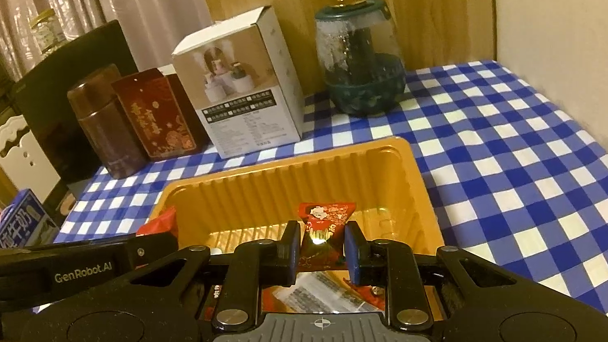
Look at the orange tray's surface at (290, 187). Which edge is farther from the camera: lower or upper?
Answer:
The lower edge.
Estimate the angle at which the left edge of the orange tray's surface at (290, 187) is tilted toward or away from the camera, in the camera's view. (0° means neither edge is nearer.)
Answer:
11° away from the camera.
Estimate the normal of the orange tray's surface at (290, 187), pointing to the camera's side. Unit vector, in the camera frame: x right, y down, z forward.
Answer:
x=-0.14, y=0.42, z=-0.90
